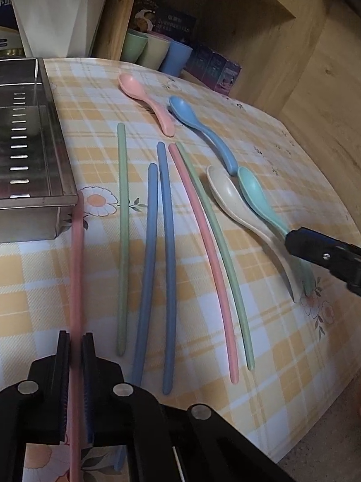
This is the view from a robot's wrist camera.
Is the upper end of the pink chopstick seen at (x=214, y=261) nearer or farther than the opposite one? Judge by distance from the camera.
farther
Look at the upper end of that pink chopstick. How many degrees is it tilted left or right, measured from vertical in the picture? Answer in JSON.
{"direction": "left", "degrees": 15}
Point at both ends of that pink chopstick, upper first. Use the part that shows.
(x=170, y=144) and (x=236, y=383)
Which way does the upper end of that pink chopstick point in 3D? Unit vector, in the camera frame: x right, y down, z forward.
x=-0.21, y=-0.83, z=0.51
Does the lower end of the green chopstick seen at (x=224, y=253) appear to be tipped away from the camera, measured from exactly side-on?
no
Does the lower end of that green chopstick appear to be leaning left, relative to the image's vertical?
no
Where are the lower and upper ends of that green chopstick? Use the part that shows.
(x=251, y=370) and (x=176, y=142)
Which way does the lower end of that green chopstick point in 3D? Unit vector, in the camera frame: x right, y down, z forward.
x=0.24, y=0.84, z=-0.49
